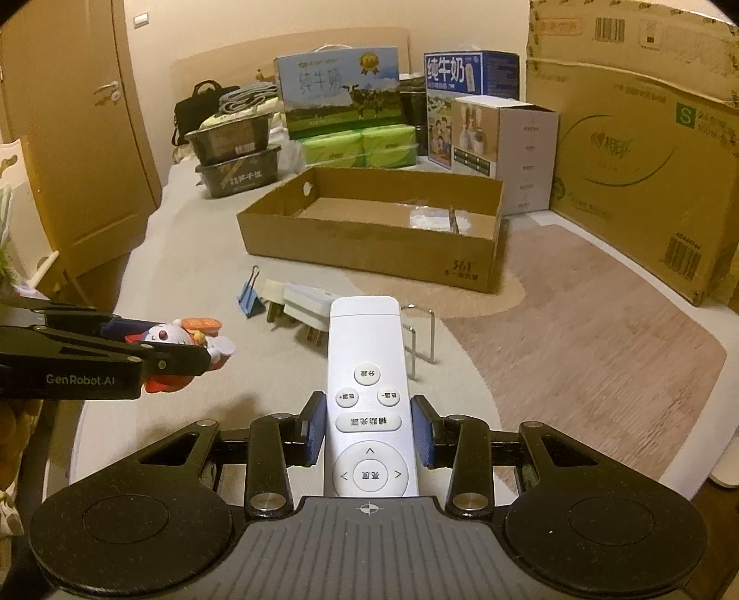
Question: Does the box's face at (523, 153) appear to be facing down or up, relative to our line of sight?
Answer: down

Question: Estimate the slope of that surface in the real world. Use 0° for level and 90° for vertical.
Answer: 89°

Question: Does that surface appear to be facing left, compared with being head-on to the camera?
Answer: no

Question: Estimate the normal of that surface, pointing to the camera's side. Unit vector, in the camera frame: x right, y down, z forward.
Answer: x=0.32, y=0.54, z=-0.78

